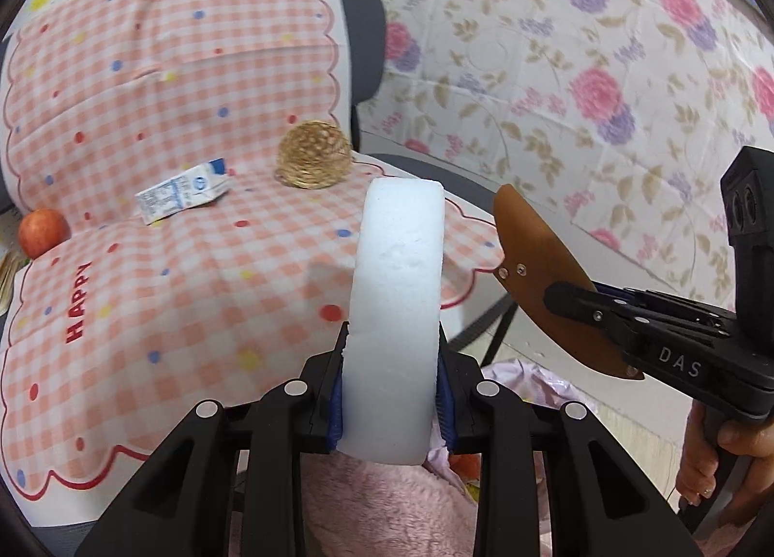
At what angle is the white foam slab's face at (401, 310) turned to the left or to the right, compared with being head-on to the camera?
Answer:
right by 3 deg
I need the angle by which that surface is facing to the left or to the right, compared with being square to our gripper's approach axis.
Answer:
0 deg
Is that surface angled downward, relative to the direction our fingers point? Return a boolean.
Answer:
false
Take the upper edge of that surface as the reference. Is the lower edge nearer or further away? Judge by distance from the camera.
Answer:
nearer
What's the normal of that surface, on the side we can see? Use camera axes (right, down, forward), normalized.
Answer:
x=0.01, y=-0.27, z=-0.96
